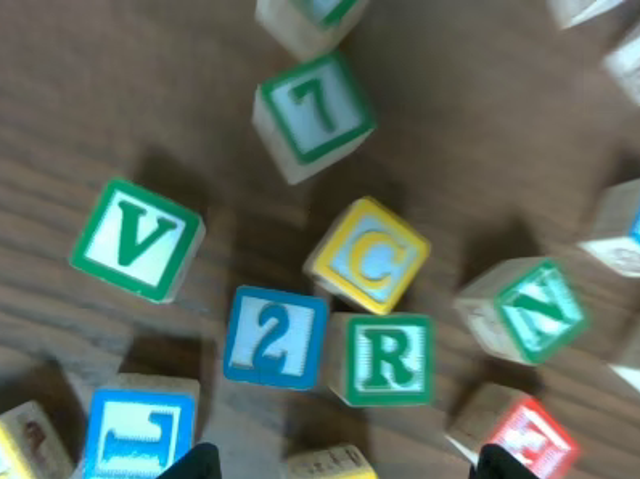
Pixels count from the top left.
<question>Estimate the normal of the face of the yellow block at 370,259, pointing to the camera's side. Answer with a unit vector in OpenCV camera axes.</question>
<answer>(0.17, -0.10, -0.98)</answer>
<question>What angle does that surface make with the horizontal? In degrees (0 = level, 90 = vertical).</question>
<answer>0 degrees</answer>
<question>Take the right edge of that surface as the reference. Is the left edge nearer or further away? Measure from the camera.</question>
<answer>Nearer</answer>
